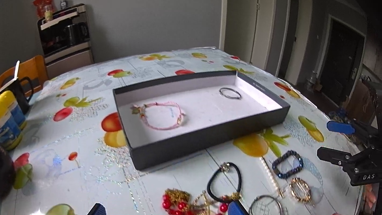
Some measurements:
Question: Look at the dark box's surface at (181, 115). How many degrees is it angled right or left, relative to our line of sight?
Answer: 3° right

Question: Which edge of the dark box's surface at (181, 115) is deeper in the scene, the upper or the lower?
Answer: upper

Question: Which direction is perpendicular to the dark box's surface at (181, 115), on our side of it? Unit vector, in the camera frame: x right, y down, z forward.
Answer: [0.07, -0.84, -0.54]

